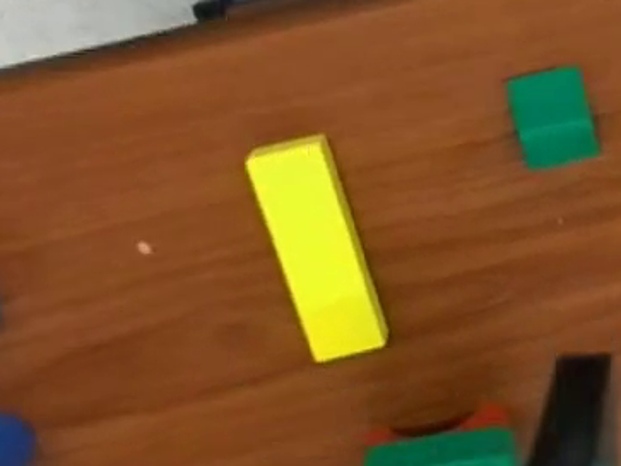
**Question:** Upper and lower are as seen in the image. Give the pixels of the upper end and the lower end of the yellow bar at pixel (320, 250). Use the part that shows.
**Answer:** (284, 143) and (355, 355)

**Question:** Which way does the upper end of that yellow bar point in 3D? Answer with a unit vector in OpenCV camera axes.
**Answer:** [-0.29, -0.92, -0.26]

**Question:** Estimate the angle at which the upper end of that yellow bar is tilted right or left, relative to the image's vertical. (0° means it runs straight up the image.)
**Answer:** left by 19°

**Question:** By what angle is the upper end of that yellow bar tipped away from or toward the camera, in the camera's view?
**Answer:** toward by 16°

